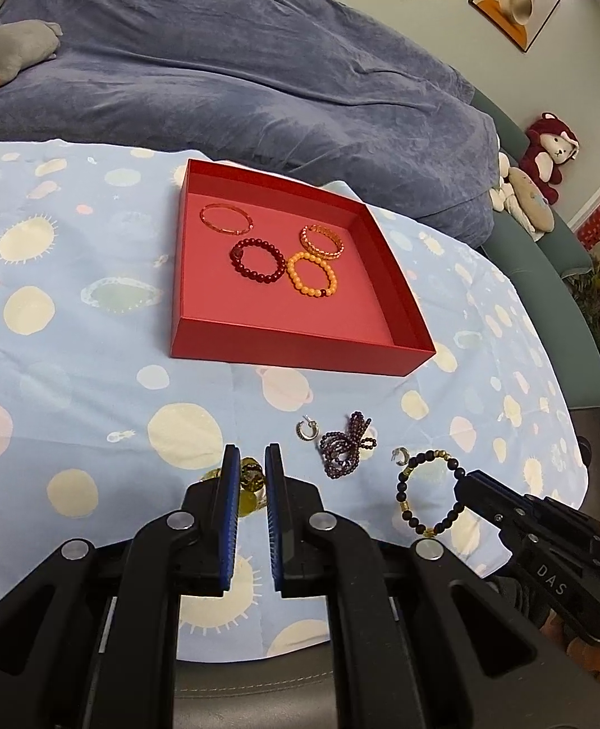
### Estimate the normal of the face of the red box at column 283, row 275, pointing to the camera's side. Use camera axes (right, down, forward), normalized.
[0.43, -0.48, -0.76]

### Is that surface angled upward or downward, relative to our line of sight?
Up

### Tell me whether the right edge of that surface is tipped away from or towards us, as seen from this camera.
Away

